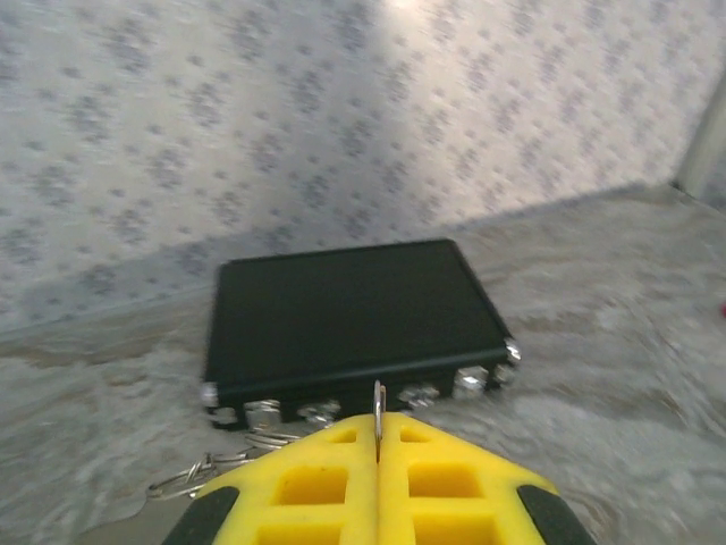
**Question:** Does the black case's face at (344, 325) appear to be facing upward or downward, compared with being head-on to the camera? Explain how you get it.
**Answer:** Normal (right, down, forward): x=-0.01, y=-0.78, z=-0.62
Result: upward

